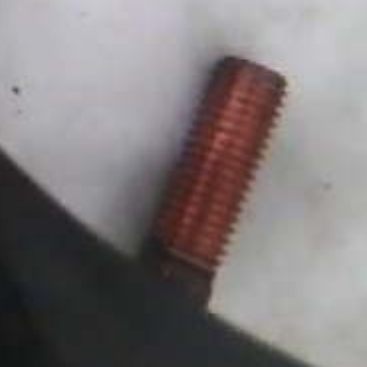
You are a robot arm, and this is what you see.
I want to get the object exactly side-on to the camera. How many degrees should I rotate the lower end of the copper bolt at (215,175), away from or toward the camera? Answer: Turn it away from the camera by 4°.
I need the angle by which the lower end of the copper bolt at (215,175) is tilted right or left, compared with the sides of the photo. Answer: Left by 21°.
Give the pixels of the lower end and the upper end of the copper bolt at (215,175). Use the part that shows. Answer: (171,287) and (257,65)
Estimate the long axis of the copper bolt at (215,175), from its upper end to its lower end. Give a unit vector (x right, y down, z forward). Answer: [-0.40, 0.92, -0.05]
